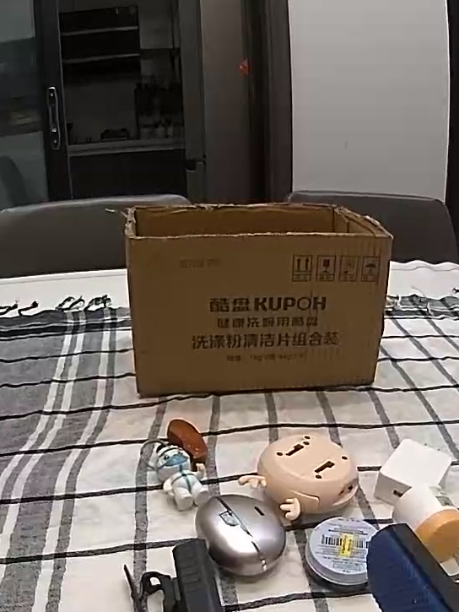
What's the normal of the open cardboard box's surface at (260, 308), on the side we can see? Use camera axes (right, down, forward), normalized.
x=0.12, y=0.37, z=-0.92
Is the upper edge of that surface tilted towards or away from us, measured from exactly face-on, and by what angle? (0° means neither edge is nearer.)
22 deg towards
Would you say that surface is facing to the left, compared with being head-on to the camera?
no
